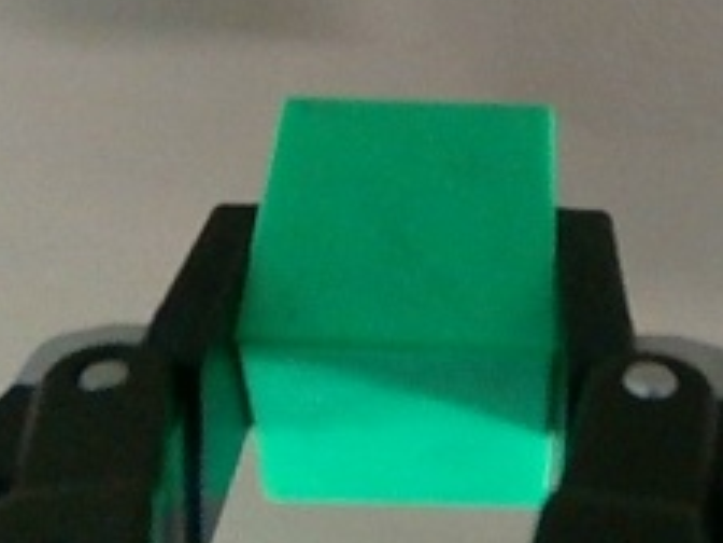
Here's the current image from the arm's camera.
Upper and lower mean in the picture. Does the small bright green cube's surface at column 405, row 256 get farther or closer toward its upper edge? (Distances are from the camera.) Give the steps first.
Normal (right, down, forward): (-0.08, -0.64, -0.76)
Result: farther

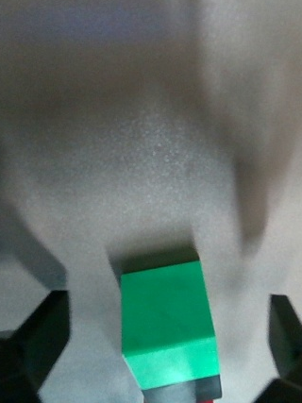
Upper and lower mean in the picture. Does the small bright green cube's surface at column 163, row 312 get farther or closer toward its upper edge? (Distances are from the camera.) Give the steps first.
Normal (right, down, forward): (-0.13, -0.70, -0.71)
Result: farther

